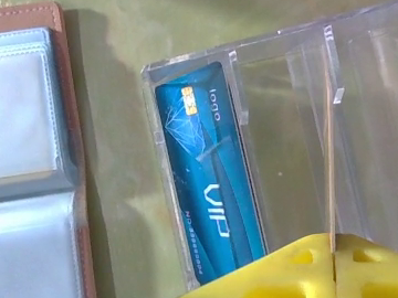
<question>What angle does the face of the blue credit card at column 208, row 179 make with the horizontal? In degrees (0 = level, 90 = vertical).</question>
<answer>30°.</answer>
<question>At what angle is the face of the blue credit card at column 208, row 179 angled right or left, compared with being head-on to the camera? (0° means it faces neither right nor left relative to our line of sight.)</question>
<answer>Left by 44°.</answer>
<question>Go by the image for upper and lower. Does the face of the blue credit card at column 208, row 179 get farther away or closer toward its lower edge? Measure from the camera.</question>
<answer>Farther away.</answer>
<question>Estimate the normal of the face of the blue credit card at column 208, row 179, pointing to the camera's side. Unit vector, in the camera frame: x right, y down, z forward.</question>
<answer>[-0.70, 0.19, -0.69]</answer>
